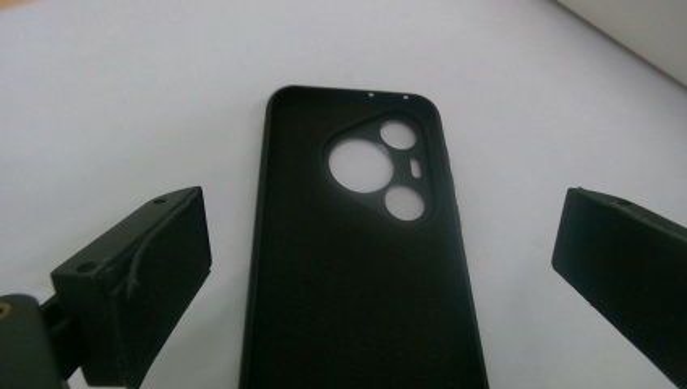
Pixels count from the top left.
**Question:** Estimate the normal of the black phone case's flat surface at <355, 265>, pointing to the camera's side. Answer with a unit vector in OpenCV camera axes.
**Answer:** (0.14, -0.47, -0.87)

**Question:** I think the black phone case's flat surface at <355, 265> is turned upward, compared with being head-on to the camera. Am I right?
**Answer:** yes

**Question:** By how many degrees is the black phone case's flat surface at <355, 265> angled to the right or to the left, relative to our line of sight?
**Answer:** to the right by 10 deg

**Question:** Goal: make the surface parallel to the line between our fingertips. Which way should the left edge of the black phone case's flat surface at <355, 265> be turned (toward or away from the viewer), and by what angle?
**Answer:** turn it away from the viewer by 8 deg

